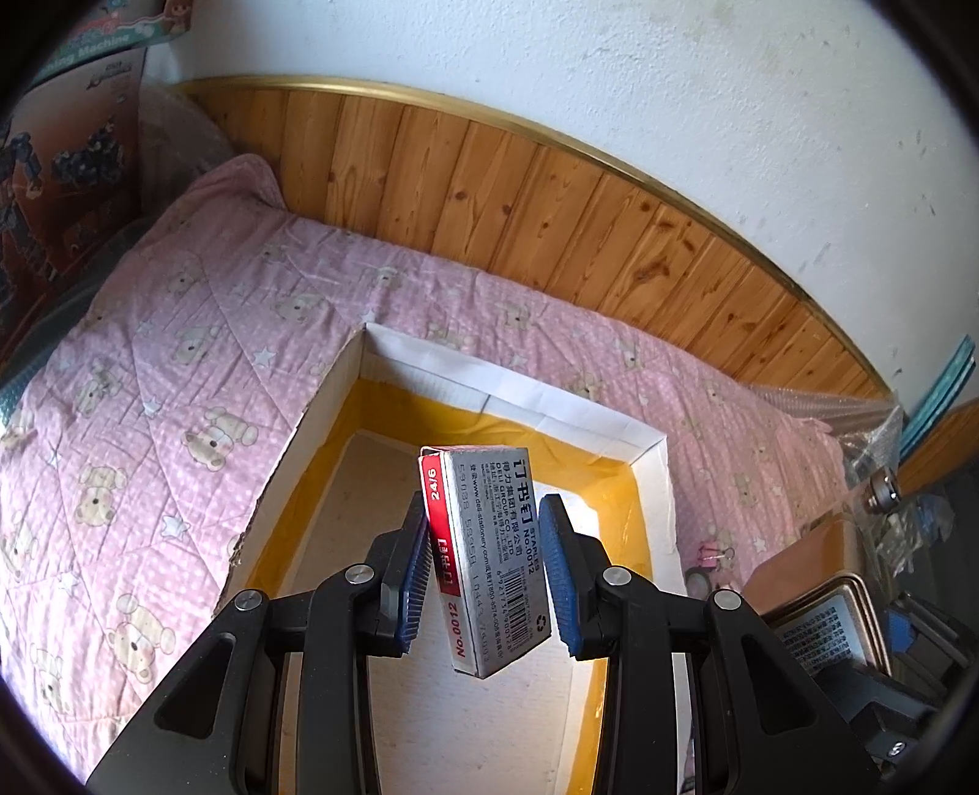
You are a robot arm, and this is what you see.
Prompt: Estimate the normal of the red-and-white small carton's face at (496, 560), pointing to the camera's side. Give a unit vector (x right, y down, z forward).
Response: [0.67, -0.25, -0.70]

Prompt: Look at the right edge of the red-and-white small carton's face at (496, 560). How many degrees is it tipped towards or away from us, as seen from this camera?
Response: away from us by 43°

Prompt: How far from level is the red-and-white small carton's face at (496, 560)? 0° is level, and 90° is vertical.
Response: 29°

